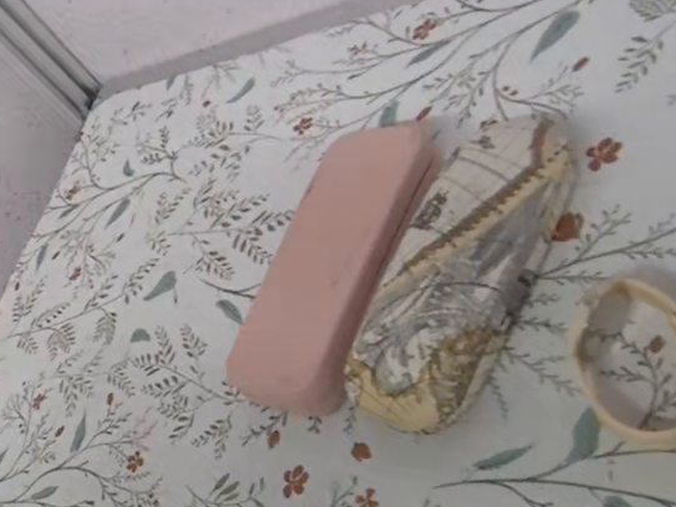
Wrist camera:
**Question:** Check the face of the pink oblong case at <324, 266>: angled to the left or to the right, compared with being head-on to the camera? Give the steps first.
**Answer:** Normal (right, down, forward): (-0.53, -0.55, -0.65)
Result: left

